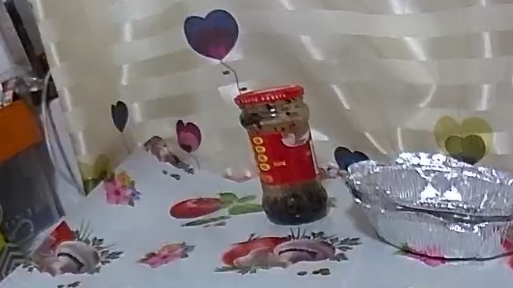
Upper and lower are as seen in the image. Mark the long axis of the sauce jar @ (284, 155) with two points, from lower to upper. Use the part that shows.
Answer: (299, 224) and (267, 87)
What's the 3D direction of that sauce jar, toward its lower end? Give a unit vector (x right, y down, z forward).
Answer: (0.22, 0.96, 0.18)
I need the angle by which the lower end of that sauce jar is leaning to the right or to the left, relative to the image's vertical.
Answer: right by 13 degrees
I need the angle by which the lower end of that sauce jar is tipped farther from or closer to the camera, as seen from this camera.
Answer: farther by 13 degrees
